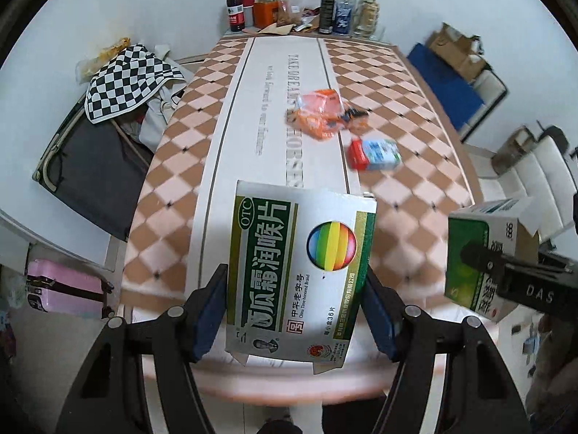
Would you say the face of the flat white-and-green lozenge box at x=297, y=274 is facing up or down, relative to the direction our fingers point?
Up.
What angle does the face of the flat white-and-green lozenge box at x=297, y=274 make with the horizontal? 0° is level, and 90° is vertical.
27 degrees.
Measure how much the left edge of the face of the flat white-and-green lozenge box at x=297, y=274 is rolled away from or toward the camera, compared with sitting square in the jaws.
4 degrees away.
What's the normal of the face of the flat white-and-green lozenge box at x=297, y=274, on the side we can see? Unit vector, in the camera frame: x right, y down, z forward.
(-0.07, 0.06, -1.00)
